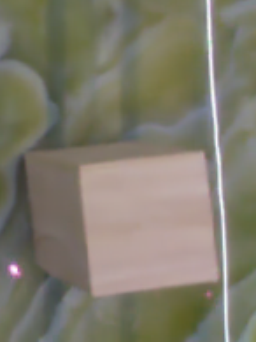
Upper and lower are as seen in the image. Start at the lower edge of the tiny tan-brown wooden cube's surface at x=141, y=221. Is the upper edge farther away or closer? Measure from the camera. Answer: closer
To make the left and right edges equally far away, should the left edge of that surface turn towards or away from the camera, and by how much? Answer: turn it 30° away from the camera
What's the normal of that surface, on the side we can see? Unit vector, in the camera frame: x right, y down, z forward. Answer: (0.49, 0.11, -0.86)
